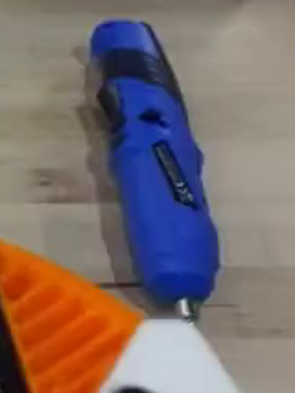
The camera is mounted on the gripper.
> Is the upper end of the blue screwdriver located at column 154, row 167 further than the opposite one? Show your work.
Ends: upper column 118, row 18; lower column 191, row 320
Axis, lower to upper (right, down, forward): (-0.18, -0.87, 0.46)
Result: Yes
